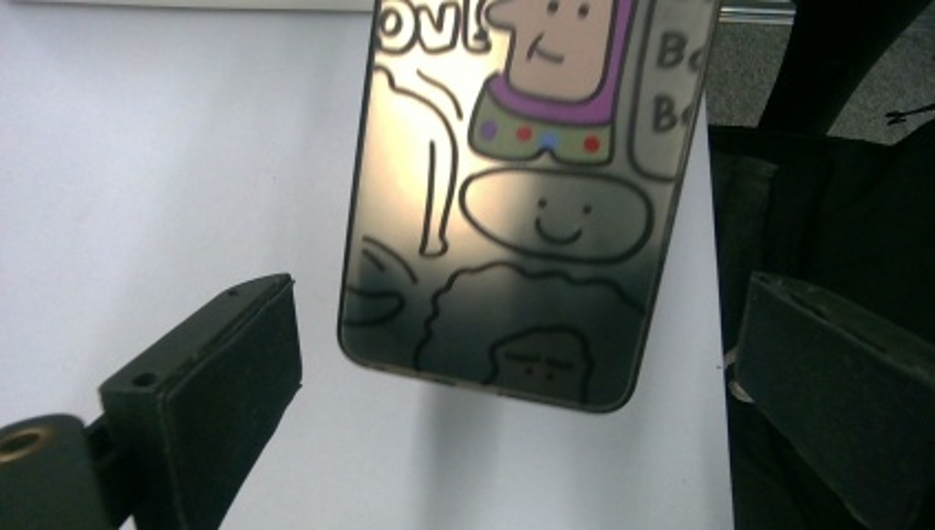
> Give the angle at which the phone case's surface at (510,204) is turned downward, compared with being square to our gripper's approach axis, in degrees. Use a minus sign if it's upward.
-10
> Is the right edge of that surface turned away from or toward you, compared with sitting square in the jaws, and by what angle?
7 deg toward me
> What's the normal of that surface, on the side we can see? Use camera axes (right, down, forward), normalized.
[-0.13, 0.14, -0.98]
